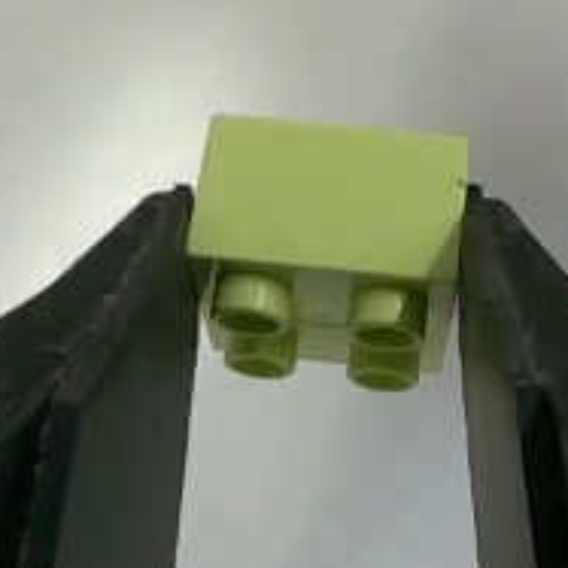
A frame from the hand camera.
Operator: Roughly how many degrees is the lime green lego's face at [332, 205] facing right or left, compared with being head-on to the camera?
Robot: 0 deg.
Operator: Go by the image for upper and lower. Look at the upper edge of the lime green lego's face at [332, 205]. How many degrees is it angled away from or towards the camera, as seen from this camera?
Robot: Away by 24 deg.
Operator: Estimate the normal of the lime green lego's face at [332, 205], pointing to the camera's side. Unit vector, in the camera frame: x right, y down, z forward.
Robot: [-0.03, -0.35, -0.93]
